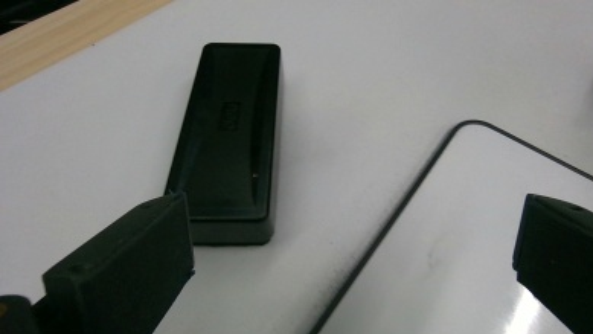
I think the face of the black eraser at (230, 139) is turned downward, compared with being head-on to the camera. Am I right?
no
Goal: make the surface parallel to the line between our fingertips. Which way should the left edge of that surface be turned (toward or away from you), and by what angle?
turn it 2 degrees away from me
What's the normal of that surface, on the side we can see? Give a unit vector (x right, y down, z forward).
(-0.03, -0.54, -0.84)
